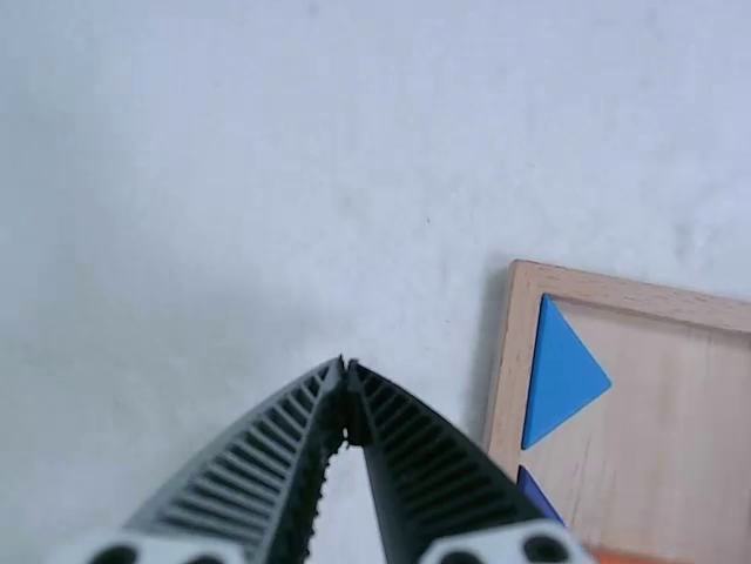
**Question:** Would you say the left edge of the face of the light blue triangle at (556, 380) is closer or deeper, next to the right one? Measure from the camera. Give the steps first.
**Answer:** Normal (right, down, forward): (0.09, -0.08, -0.99)
Result: Closer

